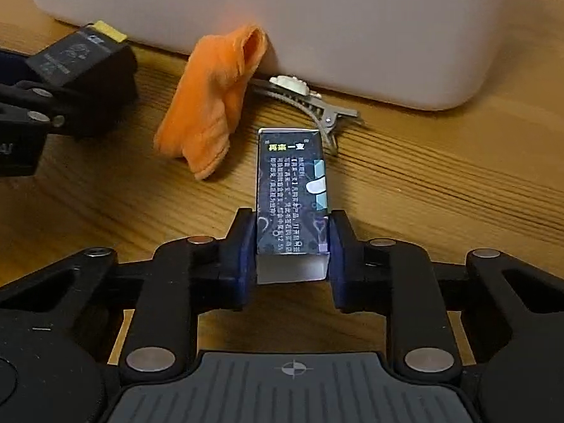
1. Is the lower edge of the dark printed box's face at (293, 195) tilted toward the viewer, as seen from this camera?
Yes
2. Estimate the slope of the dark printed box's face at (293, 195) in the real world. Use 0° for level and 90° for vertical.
5°
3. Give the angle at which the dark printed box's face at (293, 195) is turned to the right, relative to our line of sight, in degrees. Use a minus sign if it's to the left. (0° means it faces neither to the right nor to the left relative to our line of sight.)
-1
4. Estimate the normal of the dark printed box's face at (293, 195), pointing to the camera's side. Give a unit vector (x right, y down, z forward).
x=-0.03, y=-0.45, z=-0.89
